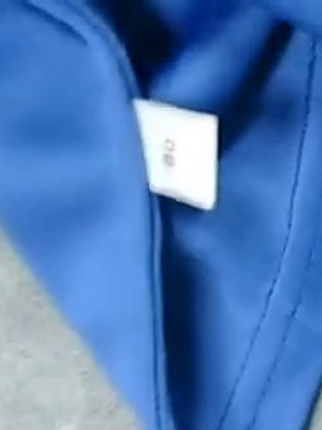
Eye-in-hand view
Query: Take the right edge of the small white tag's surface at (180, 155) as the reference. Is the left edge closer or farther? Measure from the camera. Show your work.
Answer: Normal (right, down, forward): [-0.67, 0.14, -0.73]
Result: Farther.
